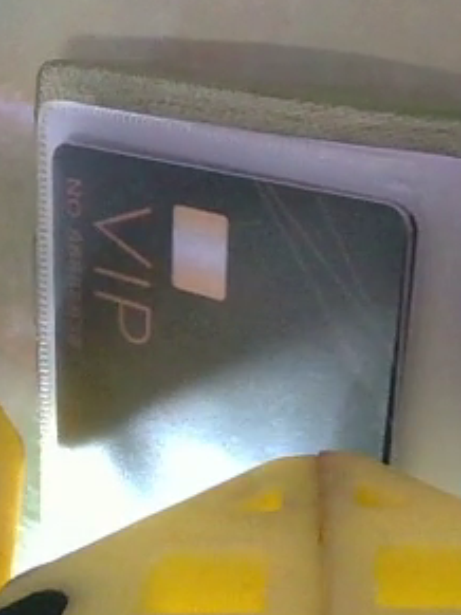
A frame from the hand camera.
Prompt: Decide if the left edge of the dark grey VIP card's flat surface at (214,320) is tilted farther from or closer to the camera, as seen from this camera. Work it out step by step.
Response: Normal (right, down, forward): [-0.62, 0.32, -0.72]
Result: farther from the camera

